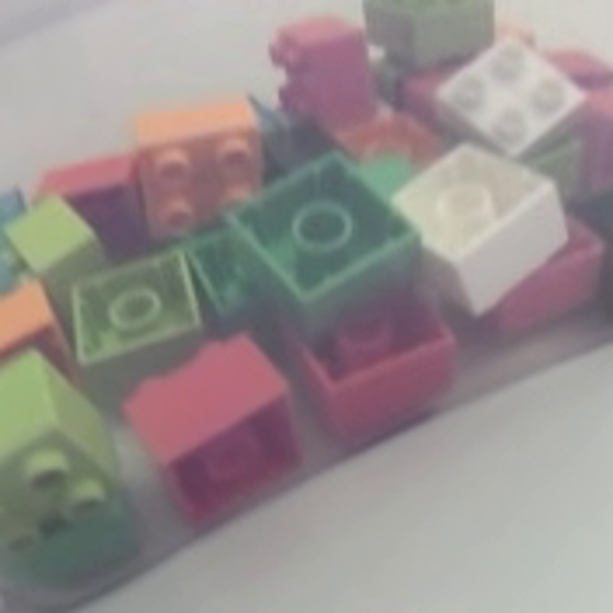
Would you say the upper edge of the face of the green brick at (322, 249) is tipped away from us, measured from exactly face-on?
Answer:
no
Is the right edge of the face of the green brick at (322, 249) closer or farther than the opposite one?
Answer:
farther
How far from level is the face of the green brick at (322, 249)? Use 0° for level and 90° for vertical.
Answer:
84 degrees
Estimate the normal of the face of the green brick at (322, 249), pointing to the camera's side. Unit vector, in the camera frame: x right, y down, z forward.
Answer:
x=0.43, y=0.64, z=-0.64
